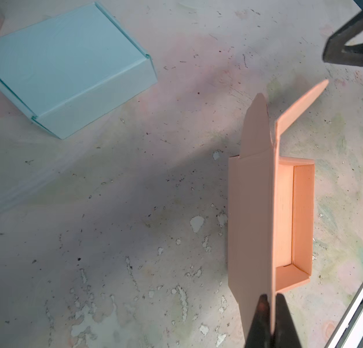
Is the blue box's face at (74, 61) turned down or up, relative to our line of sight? Up
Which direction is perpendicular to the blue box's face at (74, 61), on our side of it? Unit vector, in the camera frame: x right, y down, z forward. [-0.13, -0.32, -0.94]
